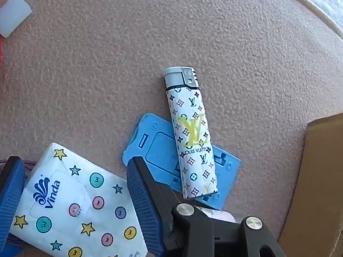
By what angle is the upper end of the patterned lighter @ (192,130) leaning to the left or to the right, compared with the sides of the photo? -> 11° left
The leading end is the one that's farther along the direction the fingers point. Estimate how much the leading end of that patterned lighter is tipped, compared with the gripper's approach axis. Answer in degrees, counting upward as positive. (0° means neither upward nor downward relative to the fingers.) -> 54
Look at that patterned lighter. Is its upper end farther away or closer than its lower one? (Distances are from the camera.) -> Farther away
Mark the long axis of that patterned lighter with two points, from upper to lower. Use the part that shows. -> (176,65) and (201,196)
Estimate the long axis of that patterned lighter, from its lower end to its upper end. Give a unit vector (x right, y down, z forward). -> [-0.18, -0.96, 0.20]
